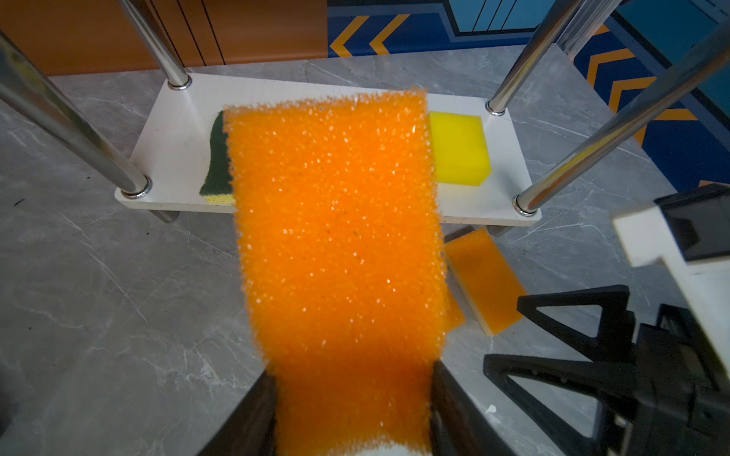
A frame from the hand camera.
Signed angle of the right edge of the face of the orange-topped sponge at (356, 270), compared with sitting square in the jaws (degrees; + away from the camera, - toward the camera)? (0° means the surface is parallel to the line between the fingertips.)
6
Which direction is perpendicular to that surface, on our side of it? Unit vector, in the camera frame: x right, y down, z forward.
[0.14, -0.04, -0.99]
